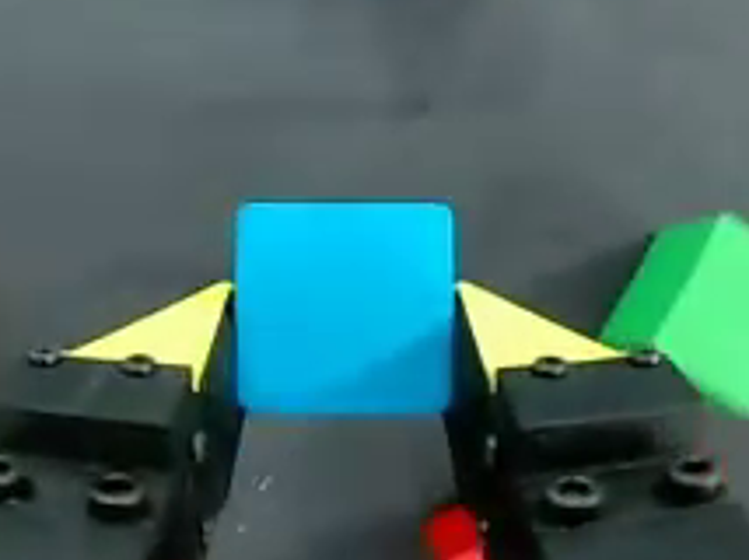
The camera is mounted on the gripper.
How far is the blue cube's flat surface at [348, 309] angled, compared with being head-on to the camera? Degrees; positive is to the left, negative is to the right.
-1
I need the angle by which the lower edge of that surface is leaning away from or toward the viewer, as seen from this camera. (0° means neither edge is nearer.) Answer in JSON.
{"direction": "toward", "degrees": 3}
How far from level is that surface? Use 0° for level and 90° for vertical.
3°
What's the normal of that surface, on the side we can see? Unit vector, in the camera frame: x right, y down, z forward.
[0.06, -0.09, -0.99]
